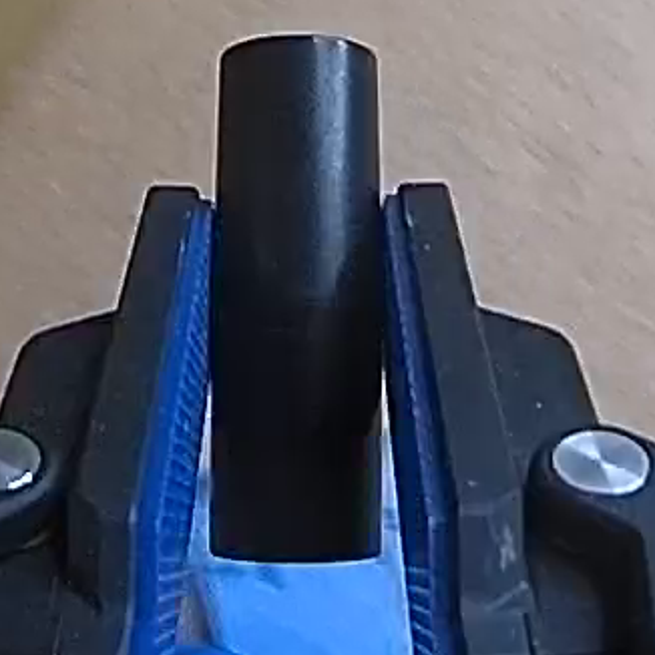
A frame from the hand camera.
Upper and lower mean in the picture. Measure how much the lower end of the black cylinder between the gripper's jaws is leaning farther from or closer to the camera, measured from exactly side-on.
4° closer to the camera
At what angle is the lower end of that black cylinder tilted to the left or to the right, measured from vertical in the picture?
1° to the left
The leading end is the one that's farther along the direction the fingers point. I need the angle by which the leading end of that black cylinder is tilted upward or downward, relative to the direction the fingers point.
54° upward
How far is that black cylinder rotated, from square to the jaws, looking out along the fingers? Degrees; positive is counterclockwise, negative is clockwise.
-2
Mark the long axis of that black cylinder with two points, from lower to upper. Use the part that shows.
<292, 562> and <304, 34>
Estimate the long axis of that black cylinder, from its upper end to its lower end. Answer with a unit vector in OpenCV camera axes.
[-0.02, 1.00, -0.04]
